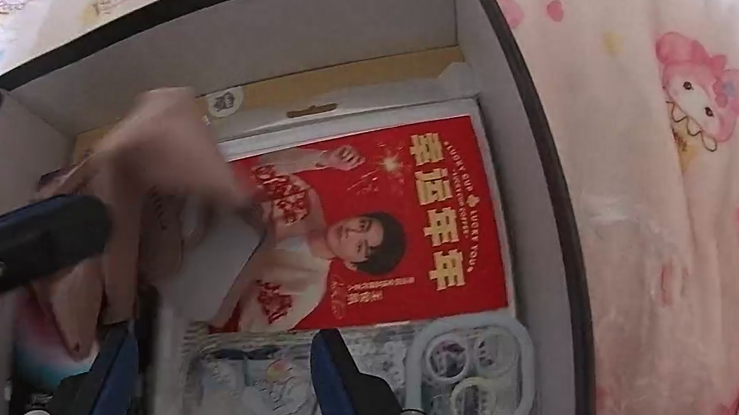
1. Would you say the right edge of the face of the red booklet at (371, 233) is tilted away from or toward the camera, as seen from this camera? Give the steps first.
Normal (right, down, forward): (-0.14, -0.34, -0.93)
Result: Toward the camera
